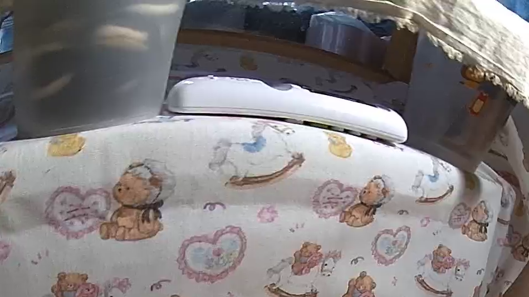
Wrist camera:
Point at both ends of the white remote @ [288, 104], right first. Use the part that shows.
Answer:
[408, 135] and [165, 94]
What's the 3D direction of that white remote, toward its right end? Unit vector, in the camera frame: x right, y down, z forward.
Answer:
[0.96, 0.11, 0.27]
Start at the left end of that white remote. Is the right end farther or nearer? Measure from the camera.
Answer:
farther
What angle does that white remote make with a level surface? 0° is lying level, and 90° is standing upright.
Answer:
0°
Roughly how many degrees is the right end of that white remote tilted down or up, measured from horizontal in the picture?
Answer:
10° down
